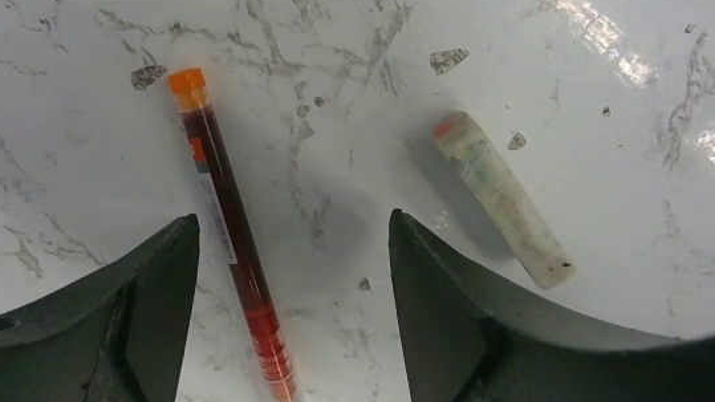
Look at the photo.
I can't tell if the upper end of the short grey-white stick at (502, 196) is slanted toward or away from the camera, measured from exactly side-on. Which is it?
Toward.
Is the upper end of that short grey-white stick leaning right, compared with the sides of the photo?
No.
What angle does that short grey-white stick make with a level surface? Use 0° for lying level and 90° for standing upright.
2°.
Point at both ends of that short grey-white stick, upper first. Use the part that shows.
(447, 116) and (561, 284)
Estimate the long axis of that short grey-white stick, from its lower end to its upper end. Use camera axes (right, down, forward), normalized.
[-0.57, -0.74, -0.34]
